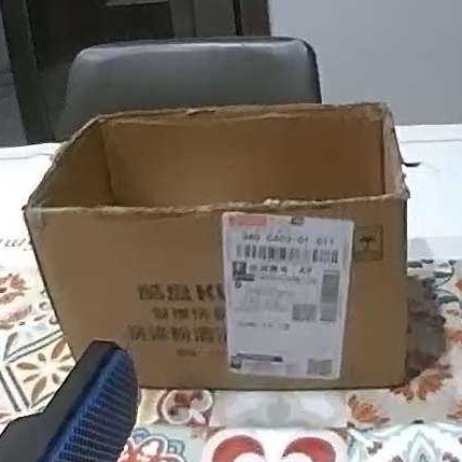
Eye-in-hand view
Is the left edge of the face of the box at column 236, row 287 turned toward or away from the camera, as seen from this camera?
away from the camera

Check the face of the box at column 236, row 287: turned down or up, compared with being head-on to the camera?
down

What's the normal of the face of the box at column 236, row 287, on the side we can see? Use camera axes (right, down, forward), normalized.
[-0.14, 0.55, -0.82]

